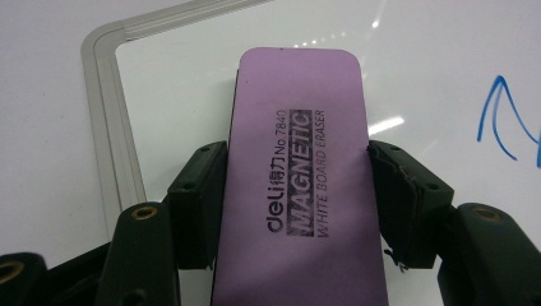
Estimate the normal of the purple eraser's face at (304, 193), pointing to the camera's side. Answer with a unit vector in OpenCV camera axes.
x=-0.01, y=-0.36, z=-0.93
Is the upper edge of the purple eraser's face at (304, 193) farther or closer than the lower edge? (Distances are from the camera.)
Farther.
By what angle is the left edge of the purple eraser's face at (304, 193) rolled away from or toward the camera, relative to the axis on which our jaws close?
Away from the camera by 1 degree.
